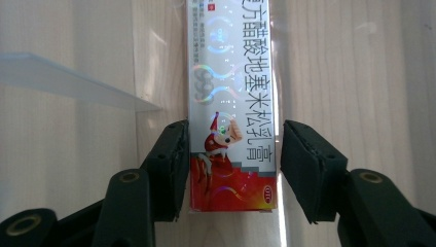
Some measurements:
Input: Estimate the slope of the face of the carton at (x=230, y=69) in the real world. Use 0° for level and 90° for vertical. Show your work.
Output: Normal (right, down, forward): (-0.07, 0.11, -0.99)
Up: (-0.01, -0.03, -1.00)
Result: 9°
